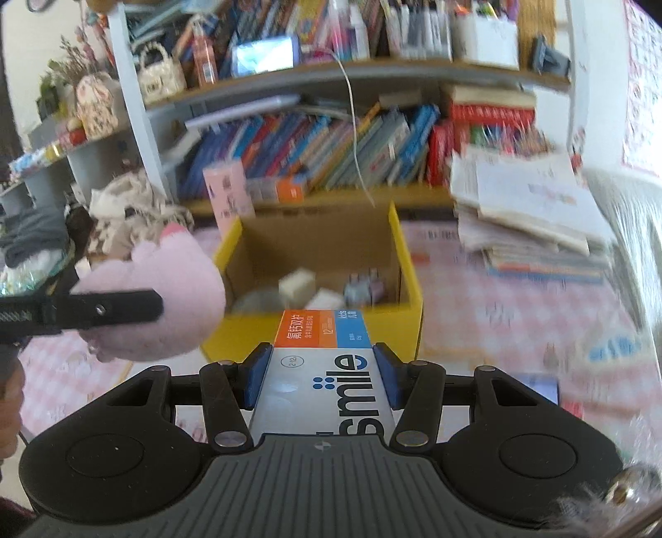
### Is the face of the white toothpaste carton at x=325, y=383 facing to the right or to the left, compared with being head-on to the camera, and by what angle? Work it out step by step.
Normal (right, down, forward): (0.04, -0.96, -0.26)
Result: Right by 4°

